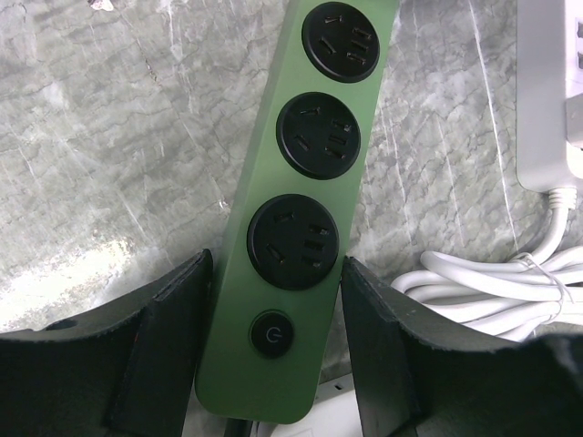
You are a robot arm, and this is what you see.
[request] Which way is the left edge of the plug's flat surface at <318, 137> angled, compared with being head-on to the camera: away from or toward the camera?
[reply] Toward the camera.
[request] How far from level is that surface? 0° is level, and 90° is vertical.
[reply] 2°.
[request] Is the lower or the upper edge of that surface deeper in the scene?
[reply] The upper edge.
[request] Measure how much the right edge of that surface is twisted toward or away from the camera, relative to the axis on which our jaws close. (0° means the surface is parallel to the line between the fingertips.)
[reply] Away from the camera by 18°.
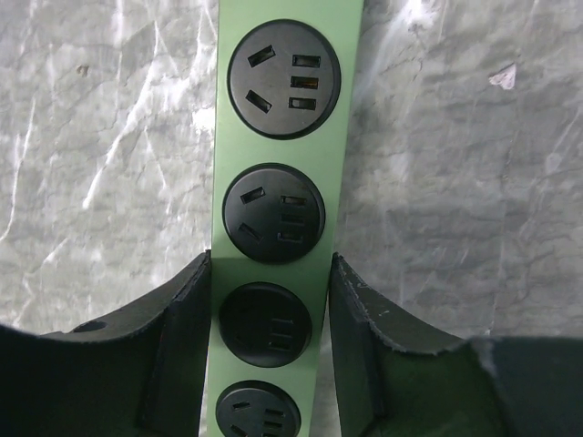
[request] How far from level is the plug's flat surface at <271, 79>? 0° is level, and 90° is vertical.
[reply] 10°.
